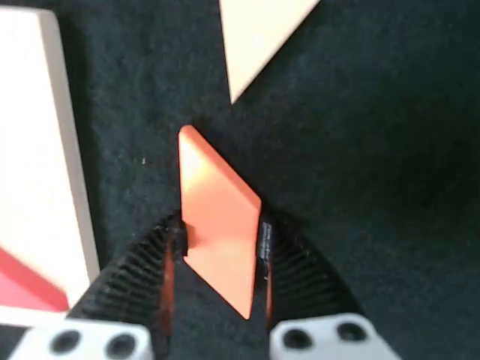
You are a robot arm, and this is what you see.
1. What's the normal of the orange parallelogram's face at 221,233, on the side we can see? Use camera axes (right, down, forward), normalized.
(-0.15, 0.52, -0.84)
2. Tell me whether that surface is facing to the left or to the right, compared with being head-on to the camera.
left
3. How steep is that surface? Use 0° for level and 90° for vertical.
7°
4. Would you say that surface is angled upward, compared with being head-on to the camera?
nope
